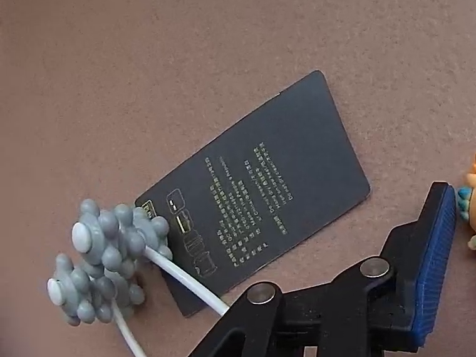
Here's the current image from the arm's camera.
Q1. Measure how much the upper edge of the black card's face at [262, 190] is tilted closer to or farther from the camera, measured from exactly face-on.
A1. 7° farther

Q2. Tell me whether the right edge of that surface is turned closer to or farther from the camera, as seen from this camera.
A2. Closer

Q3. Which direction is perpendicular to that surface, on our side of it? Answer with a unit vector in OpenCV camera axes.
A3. (-0.41, -0.15, -0.90)

